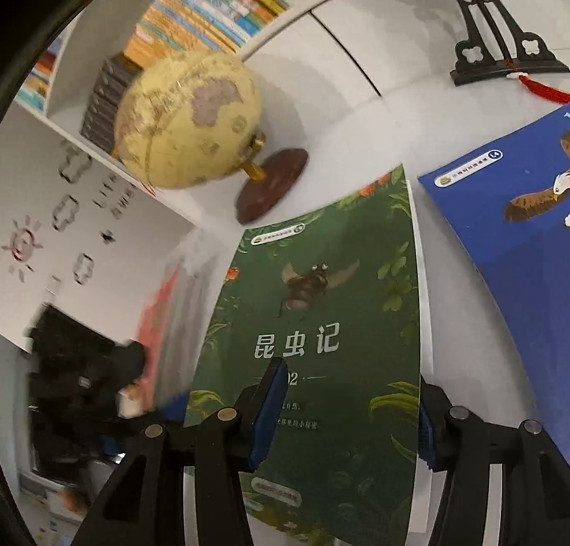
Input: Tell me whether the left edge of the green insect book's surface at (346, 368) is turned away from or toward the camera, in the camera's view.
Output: Away
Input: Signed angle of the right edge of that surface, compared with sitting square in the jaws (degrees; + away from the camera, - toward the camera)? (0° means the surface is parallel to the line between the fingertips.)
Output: -30
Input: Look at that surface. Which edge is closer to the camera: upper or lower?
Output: Lower
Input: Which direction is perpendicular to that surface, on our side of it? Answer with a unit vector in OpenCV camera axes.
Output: (-0.63, -0.49, -0.60)
